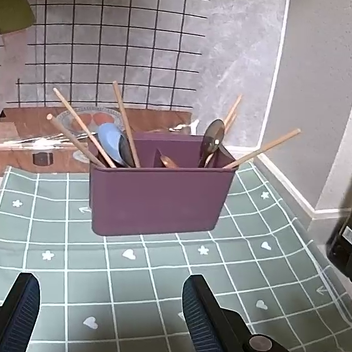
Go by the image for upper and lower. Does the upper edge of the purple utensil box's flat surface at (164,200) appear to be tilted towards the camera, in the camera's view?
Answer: yes
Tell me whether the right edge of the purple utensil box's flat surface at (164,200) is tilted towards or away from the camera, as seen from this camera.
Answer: away
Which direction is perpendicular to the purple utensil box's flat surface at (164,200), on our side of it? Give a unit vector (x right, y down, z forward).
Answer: (0.29, 0.54, -0.79)
